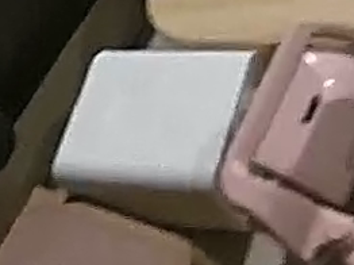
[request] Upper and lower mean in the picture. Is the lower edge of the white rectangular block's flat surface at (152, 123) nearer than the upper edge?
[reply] yes
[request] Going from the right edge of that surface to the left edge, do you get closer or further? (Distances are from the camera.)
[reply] further
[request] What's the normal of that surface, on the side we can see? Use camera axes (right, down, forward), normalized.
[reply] x=-0.42, y=-0.52, z=-0.75
